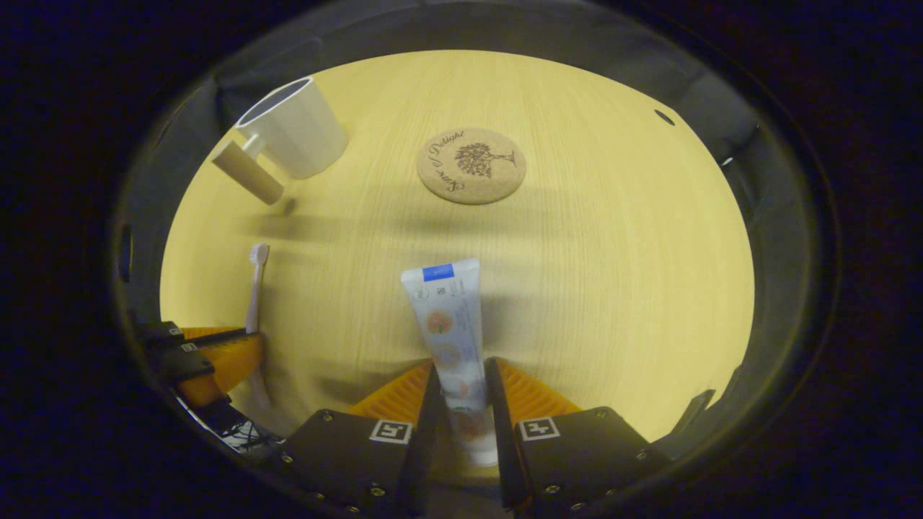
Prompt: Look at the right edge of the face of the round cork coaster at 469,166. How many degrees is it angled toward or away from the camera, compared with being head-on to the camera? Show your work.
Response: Normal (right, down, forward): (0.04, -0.22, -0.97)
Result: 5° away from the camera.

